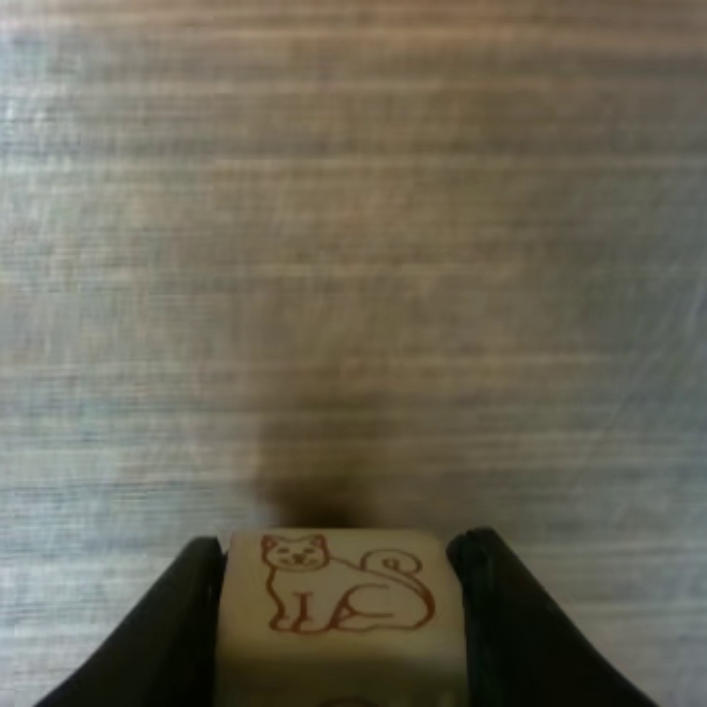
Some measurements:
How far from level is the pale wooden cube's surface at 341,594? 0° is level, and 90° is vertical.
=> 85°.
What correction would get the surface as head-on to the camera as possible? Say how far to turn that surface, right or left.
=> Turn it left by 2°.
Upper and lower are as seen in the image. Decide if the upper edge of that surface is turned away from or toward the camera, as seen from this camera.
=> Away from the camera.
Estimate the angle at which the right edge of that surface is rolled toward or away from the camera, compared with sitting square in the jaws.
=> Away from the camera by 1°.
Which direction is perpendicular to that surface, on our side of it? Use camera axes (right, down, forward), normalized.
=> x=0.03, y=-0.94, z=-0.34
